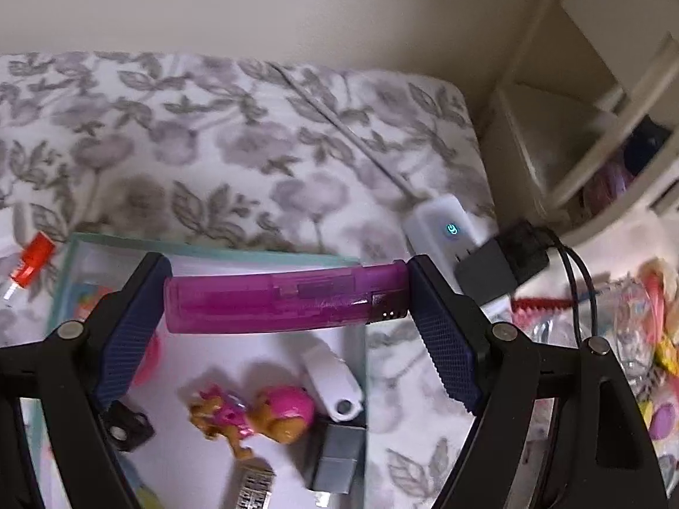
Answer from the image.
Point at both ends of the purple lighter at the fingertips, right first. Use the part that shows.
409,288 and 164,306
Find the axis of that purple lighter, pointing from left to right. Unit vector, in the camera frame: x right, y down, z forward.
x=0.98, y=-0.09, z=0.20
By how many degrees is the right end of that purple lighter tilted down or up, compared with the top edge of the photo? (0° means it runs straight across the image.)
4 degrees up
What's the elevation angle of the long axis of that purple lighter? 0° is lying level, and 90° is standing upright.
3 degrees
